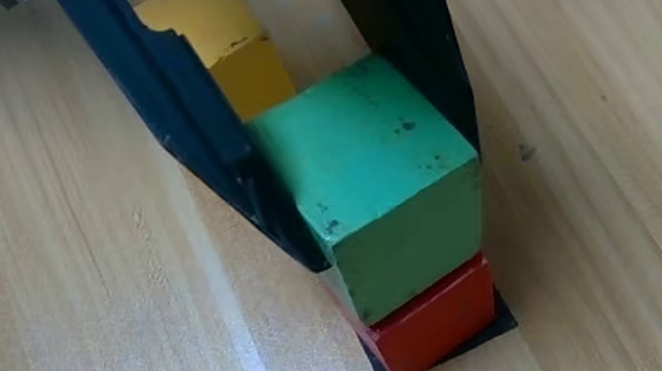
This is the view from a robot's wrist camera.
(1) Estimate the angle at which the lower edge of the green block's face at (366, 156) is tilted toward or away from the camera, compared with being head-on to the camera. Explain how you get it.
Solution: Normal (right, down, forward): [-0.24, -0.63, -0.74]
Result: Toward by 42°.
